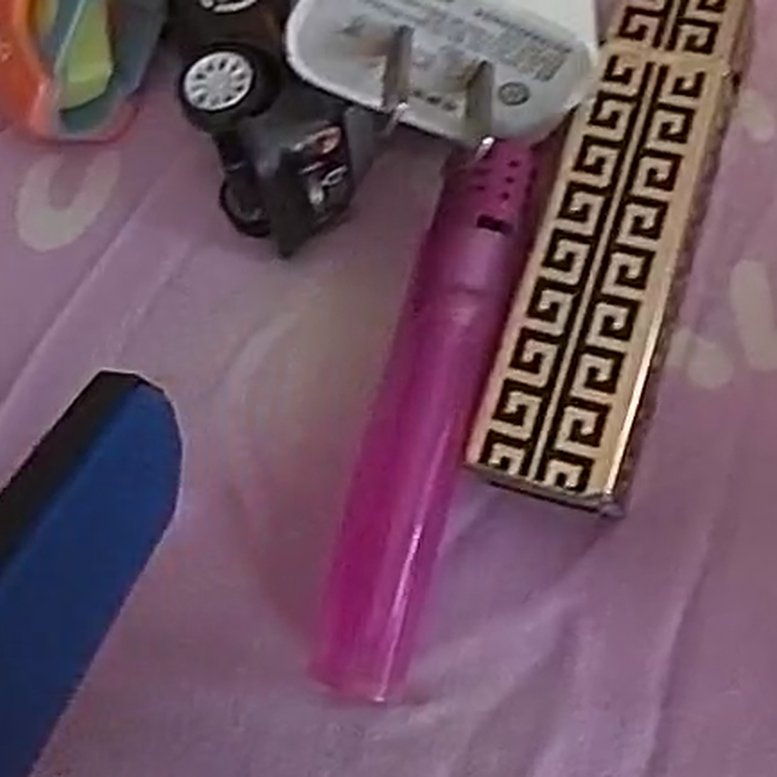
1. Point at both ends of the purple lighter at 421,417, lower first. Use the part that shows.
345,699 and 503,133
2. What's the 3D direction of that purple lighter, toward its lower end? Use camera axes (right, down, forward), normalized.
[-0.28, 0.95, -0.15]
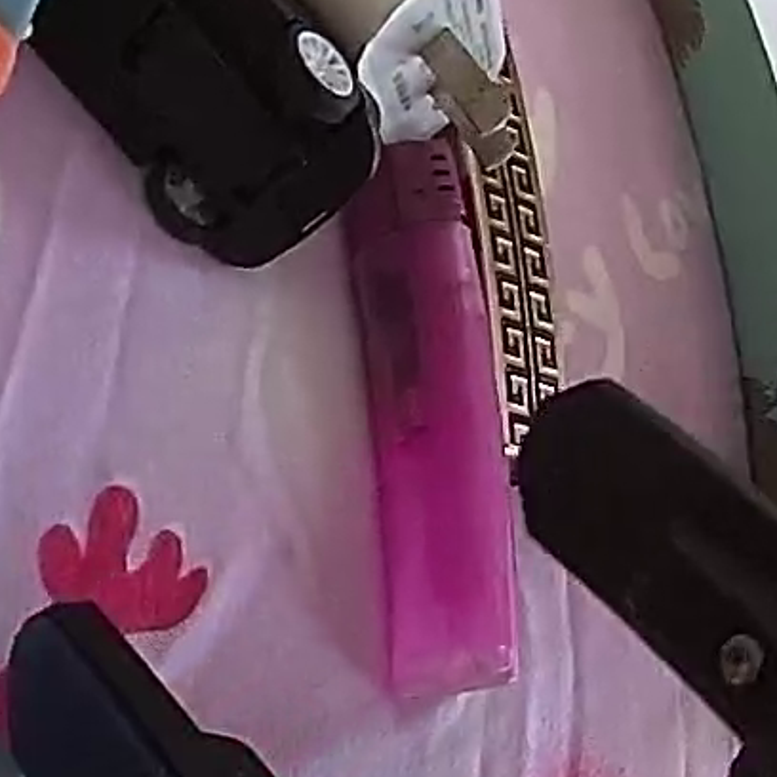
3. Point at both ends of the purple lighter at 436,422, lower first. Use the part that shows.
446,699 and 393,149
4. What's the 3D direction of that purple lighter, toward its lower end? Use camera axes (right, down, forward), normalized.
[0.12, 0.95, -0.28]
